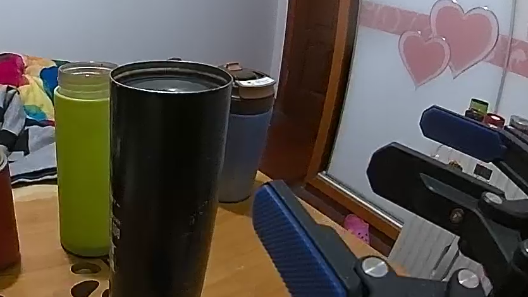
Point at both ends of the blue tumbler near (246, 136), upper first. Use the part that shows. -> (258, 67) and (231, 204)
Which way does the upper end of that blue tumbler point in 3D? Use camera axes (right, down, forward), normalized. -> x=0.20, y=-0.88, z=-0.43
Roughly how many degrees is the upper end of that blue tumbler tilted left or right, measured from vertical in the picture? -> 11 deg right
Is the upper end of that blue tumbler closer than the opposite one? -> Yes
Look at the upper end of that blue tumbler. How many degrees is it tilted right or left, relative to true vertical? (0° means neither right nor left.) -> 3 deg right
